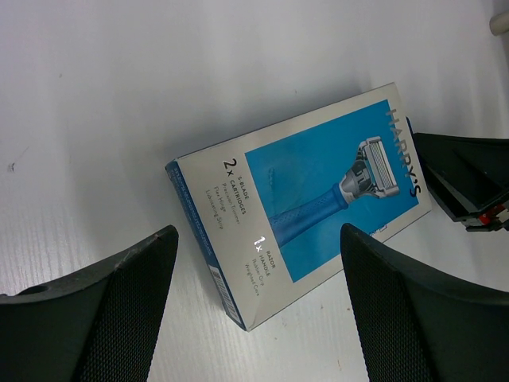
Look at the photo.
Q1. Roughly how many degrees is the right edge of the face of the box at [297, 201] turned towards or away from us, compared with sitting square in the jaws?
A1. 26 degrees away.

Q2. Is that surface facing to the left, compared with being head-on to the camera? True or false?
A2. False.

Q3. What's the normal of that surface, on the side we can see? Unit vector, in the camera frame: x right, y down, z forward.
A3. [0.43, -0.04, -0.90]

